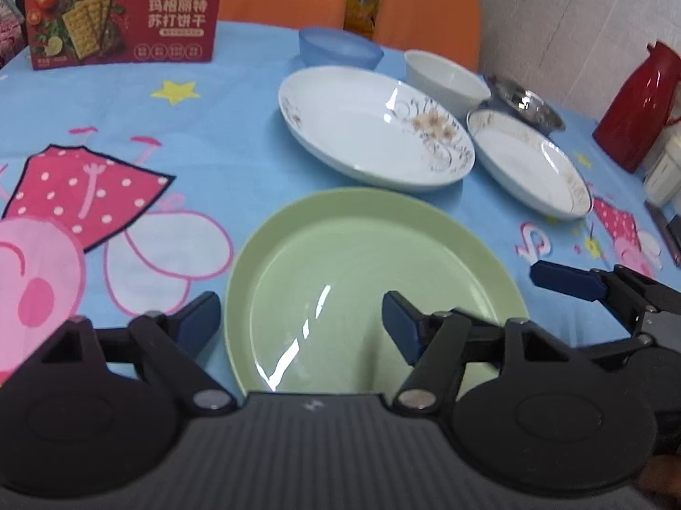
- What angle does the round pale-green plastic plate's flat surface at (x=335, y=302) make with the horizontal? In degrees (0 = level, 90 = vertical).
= 0°
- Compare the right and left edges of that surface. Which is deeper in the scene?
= the right edge
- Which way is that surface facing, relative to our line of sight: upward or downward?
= upward
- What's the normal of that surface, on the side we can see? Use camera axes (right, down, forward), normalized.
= x=0.27, y=-0.58, z=-0.77
